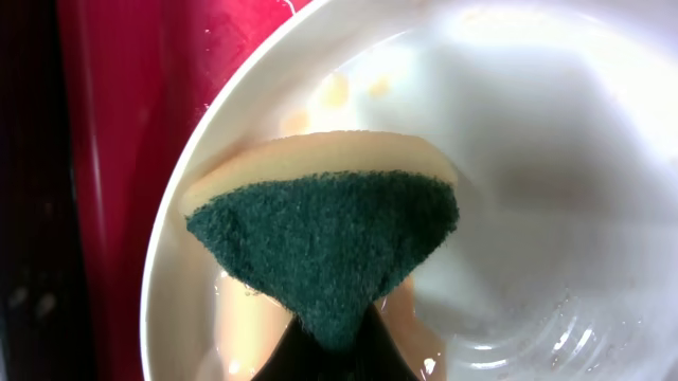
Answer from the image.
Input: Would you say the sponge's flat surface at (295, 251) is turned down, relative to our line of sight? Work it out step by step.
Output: Normal (right, down, forward): (-0.13, 0.09, -0.99)
Result: yes
